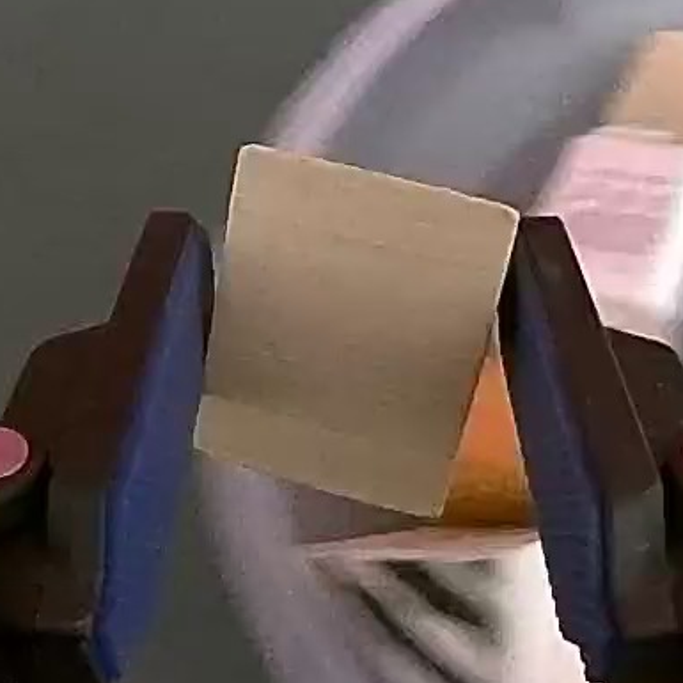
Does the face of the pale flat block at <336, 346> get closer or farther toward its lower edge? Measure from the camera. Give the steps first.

Normal (right, down, forward): x=-0.33, y=0.40, z=-0.85
Result: Farther.

